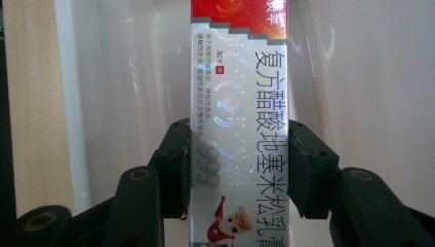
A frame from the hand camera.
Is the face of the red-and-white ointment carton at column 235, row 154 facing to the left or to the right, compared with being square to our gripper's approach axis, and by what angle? 1° left
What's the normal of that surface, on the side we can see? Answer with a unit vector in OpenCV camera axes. (0.00, -0.04, -1.00)
